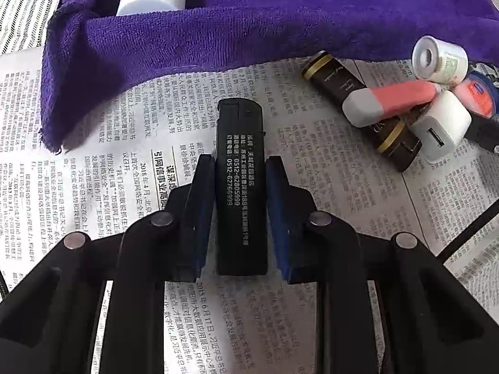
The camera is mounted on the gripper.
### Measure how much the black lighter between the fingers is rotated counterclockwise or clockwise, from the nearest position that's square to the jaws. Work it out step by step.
Ends: upper (240, 97); lower (243, 276)
Axis, lower to upper (right, down, forward): x=-0.03, y=-0.98, z=0.17
Fingers: x=-0.04, y=-0.56, z=0.82
Result: 1° CCW

